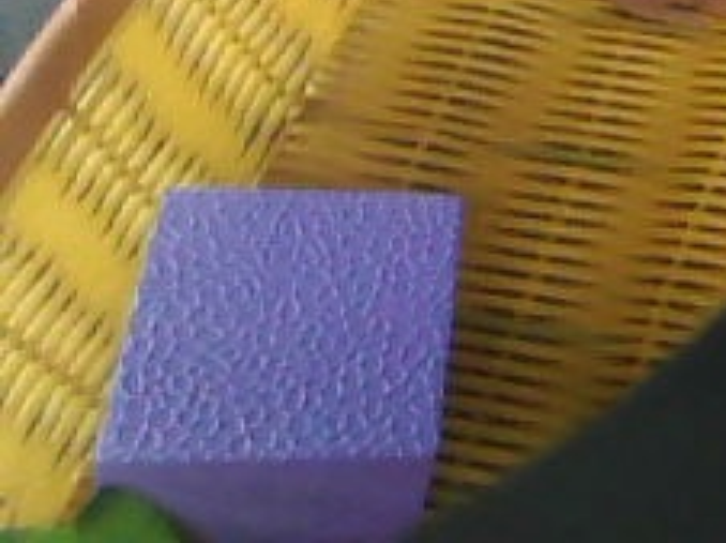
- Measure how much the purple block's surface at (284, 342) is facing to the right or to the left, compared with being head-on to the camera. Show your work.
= Normal (right, down, forward): [0.05, -0.53, -0.85]
Result: 1 degree right
